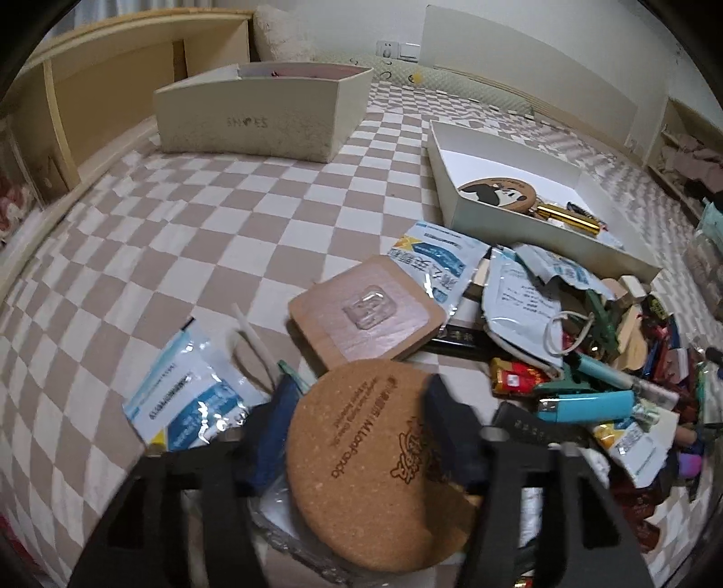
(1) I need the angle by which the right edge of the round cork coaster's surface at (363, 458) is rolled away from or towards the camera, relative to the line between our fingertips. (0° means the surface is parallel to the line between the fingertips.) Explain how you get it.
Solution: Normal (right, down, forward): [0.06, -0.73, -0.68]
Line between the fingertips: [1.00, 0.01, 0.02]
Result: 2° away from the camera
